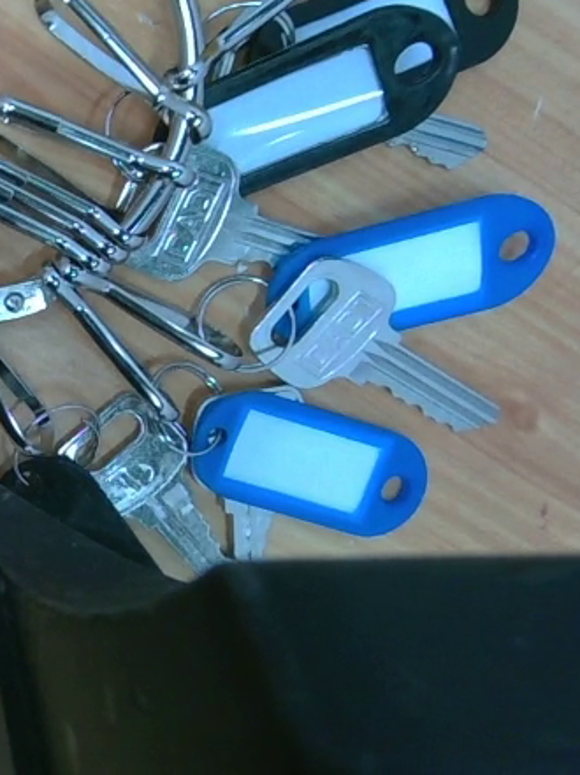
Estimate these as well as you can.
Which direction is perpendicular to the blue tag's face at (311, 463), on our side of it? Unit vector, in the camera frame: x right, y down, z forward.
(0.50, 0.23, -0.84)
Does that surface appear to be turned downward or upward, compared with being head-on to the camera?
Down
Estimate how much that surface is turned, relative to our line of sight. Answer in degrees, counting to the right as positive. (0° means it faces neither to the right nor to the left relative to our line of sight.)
32
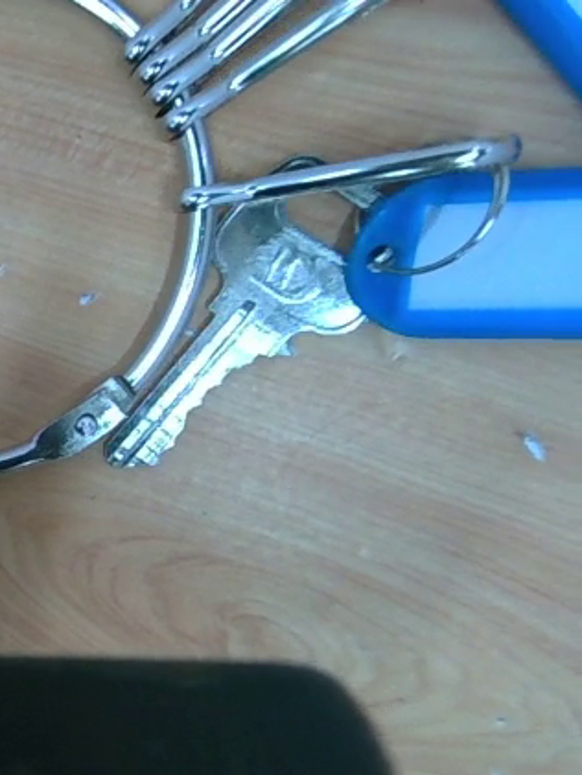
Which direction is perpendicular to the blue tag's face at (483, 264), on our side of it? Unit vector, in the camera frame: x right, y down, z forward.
(0.22, 0.13, -0.97)
